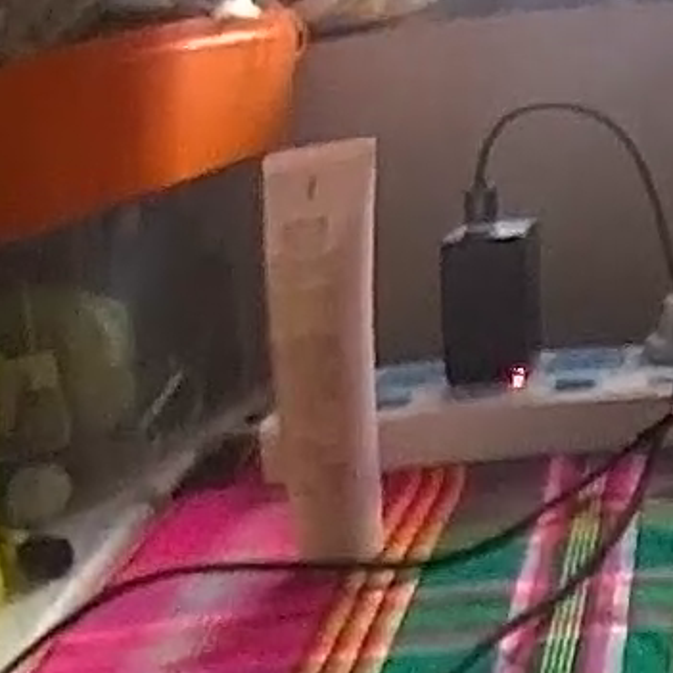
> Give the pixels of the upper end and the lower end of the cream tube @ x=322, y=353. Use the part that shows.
x=327, y=143 and x=335, y=565
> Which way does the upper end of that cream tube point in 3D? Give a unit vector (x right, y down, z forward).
[-0.08, -0.99, -0.15]
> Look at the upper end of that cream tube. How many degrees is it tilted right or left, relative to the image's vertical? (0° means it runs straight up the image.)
1° left
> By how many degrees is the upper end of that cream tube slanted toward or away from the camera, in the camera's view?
10° toward
